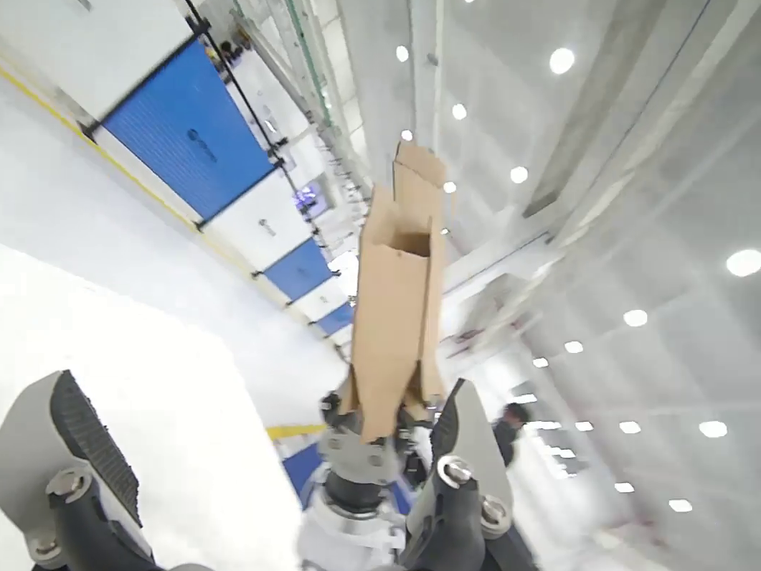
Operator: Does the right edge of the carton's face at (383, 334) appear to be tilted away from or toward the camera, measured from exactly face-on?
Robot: Away.
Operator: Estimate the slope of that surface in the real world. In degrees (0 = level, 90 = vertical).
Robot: 61 degrees.
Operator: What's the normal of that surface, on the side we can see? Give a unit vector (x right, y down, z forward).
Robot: x=0.65, y=0.00, z=-0.76
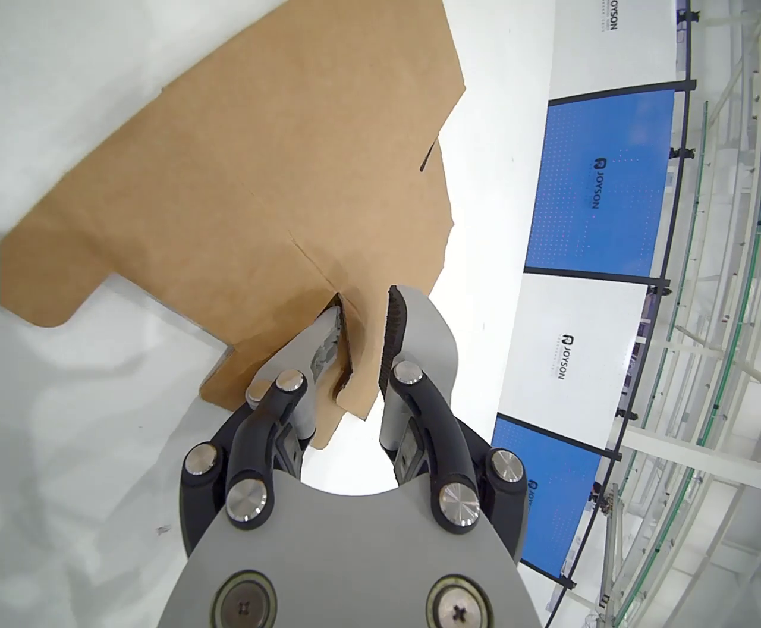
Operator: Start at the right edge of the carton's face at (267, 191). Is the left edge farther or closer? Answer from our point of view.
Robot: Closer.
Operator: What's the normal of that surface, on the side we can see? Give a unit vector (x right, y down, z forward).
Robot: x=0.78, y=0.20, z=-0.59
